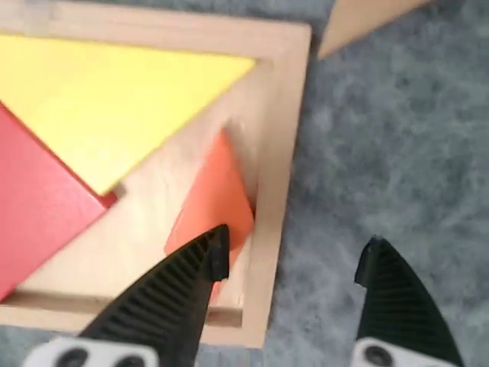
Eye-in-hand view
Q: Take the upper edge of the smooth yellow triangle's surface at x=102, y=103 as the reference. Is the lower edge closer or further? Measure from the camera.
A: further
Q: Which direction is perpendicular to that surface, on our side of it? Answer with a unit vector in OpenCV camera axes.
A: x=-0.04, y=0.41, z=-0.91
